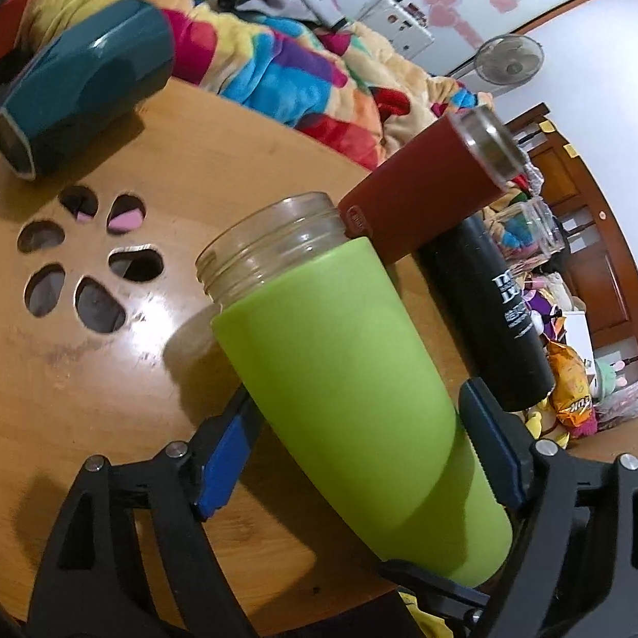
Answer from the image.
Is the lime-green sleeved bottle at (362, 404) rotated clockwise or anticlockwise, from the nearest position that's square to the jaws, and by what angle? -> anticlockwise by 30°
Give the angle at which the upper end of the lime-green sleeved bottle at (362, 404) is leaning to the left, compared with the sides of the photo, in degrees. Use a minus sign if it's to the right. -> 32
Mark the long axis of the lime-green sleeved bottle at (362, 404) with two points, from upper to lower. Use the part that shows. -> (255, 213) and (482, 581)
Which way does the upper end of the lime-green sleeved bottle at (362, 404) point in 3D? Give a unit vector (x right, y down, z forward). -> [-0.49, -0.87, -0.04]
